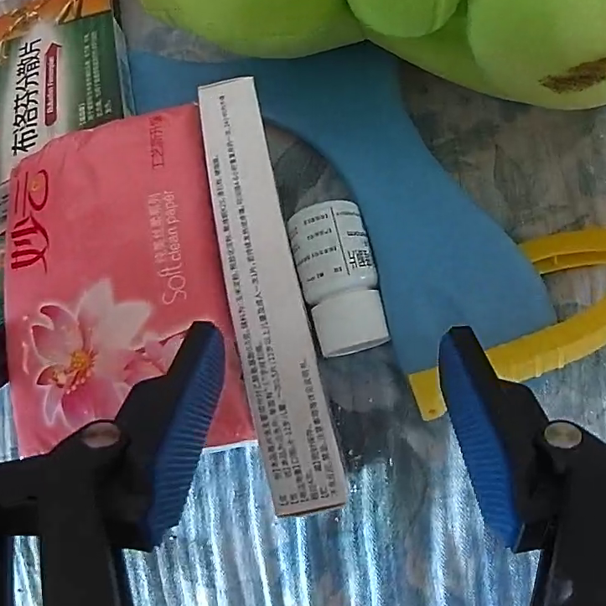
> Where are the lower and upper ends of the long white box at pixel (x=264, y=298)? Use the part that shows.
(x=313, y=512) and (x=226, y=80)
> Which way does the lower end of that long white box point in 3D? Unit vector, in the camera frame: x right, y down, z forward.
[0.21, 0.95, -0.24]
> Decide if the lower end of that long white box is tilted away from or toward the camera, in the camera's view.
Toward the camera
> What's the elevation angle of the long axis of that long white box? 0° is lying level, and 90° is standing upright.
0°
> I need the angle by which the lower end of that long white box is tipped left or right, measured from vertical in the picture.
11° right
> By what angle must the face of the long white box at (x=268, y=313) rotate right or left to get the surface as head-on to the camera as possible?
Turn it 12° right
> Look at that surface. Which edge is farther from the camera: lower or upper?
The upper edge
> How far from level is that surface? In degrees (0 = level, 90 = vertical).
4°
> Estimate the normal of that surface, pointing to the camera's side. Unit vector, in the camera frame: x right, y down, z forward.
[-0.14, -0.22, -0.97]
